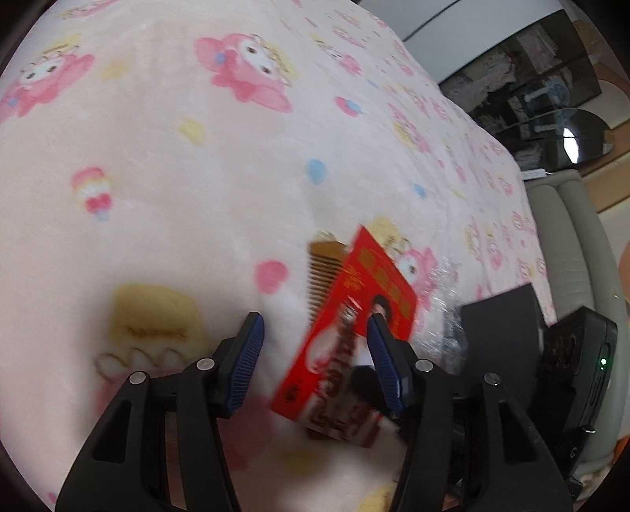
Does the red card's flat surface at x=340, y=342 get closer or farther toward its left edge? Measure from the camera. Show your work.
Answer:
Normal (right, down, forward): x=0.61, y=-0.27, z=-0.75
Result: Closer.
